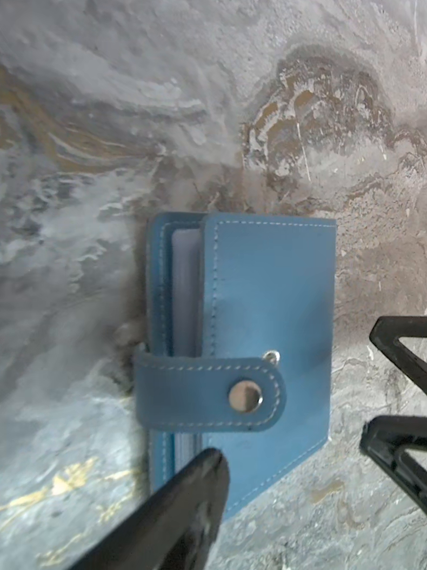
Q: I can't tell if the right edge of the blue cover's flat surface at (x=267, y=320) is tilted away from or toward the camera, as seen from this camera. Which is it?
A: away
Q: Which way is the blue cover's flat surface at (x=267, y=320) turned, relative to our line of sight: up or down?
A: down
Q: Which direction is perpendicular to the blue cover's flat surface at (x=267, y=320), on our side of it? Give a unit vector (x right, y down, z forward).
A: [0.54, 0.16, -0.82]
